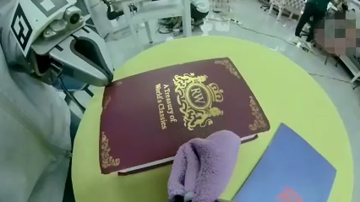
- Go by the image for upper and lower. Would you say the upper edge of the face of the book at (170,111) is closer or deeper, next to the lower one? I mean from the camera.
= deeper
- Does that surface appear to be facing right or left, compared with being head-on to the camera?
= left
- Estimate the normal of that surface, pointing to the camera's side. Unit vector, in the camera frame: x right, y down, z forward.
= (-0.11, -0.63, -0.77)
